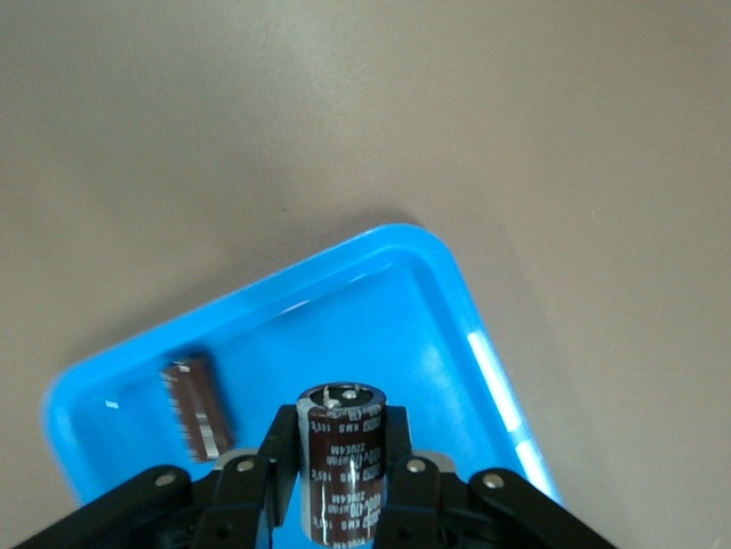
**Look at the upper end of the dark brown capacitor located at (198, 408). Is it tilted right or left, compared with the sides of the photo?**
left

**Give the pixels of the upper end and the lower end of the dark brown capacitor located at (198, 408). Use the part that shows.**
(182, 359) and (215, 459)

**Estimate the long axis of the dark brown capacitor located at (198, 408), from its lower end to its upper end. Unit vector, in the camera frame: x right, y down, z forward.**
(-0.29, -0.96, -0.05)

